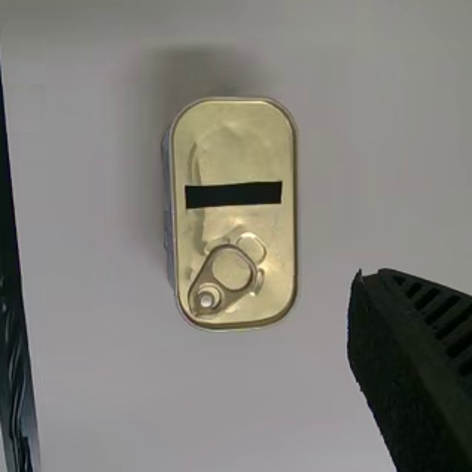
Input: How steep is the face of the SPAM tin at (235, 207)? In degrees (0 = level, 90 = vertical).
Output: 1 deg.
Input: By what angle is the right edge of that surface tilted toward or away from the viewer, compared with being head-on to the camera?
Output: Away by 14 deg.
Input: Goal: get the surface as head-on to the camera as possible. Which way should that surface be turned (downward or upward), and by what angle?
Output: Turn it up by 3 deg.
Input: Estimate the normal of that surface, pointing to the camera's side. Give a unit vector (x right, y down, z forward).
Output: x=0.23, y=0.10, z=-0.97
